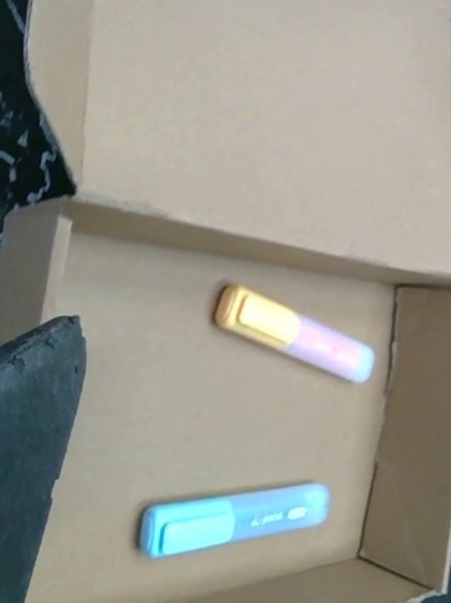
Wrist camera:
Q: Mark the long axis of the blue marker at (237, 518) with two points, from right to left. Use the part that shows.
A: (330, 504) and (140, 533)
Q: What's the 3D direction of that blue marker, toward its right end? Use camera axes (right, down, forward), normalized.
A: [0.77, 0.12, 0.62]
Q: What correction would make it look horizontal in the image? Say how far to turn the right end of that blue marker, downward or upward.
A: Turn it down by 9 degrees.
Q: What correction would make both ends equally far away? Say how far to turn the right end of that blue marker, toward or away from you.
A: Turn it toward me by 41 degrees.
